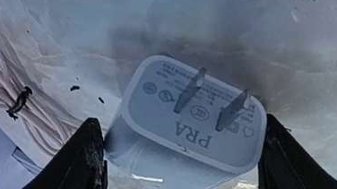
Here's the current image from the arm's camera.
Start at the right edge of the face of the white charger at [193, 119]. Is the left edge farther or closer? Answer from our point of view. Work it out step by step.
Normal (right, down, forward): (0.25, -0.33, -0.91)
Result: closer
